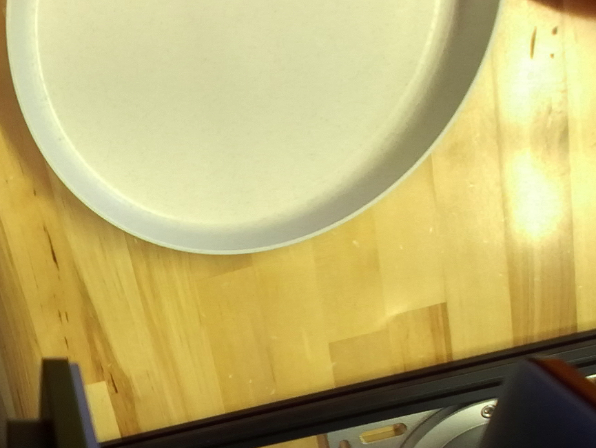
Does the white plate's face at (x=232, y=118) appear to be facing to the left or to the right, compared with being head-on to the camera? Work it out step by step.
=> Normal (right, down, forward): [0.31, 0.15, -0.94]
Result: right
